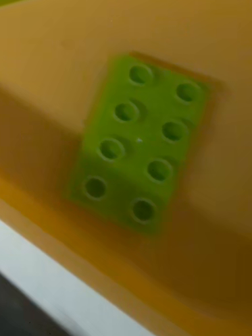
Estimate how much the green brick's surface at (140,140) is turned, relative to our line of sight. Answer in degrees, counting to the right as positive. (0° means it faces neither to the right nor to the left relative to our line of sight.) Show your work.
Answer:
Normal (right, down, forward): [0.35, -0.07, -0.94]
Result: 21
